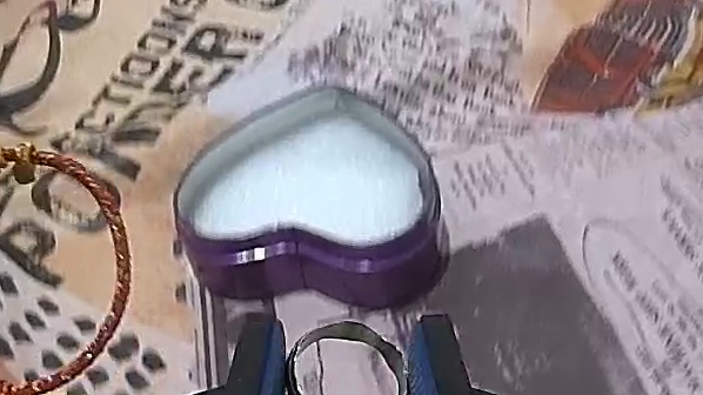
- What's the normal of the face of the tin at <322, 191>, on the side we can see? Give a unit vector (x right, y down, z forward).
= [-0.15, -0.72, -0.68]
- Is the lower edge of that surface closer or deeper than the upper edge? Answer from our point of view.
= Closer.
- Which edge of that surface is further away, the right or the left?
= The left edge.
